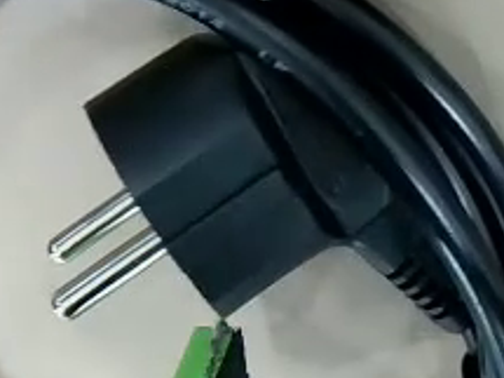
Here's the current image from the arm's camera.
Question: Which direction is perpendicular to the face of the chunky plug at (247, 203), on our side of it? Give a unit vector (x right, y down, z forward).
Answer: x=0.03, y=0.39, z=-0.92

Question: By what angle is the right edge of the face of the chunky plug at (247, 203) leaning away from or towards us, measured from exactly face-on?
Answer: away from us by 2°

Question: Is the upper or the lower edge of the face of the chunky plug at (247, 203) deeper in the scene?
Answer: the lower edge

